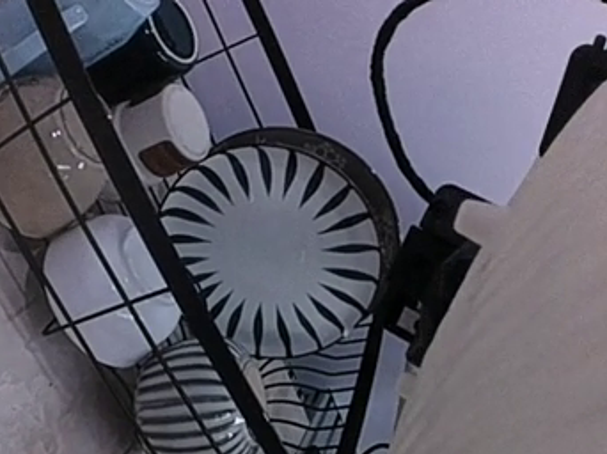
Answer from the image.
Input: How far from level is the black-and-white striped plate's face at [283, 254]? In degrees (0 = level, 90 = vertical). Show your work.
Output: Normal (right, down, forward): [-0.17, 0.33, -0.93]
Up: [0.89, -0.29, -0.35]
Result: 86°
